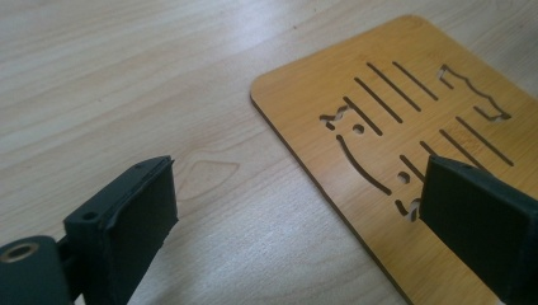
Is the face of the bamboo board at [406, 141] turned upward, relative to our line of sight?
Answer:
Yes.
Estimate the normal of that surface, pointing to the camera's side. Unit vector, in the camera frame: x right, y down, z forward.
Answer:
[0.07, -0.49, -0.87]
